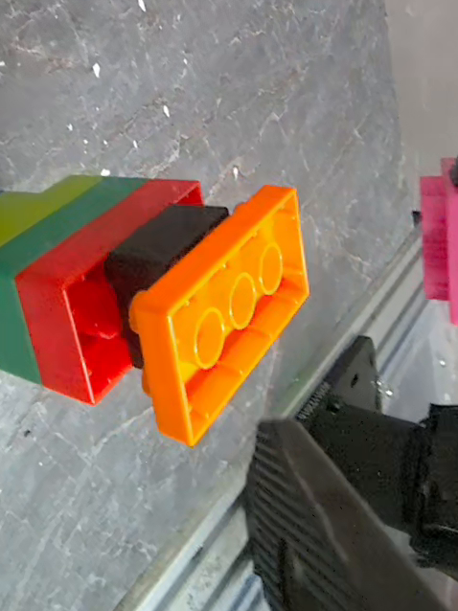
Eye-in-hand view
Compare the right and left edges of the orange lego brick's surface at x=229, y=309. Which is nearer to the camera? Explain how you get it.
Normal (right, down, forward): [0.84, 0.18, -0.50]
Result: The left edge.

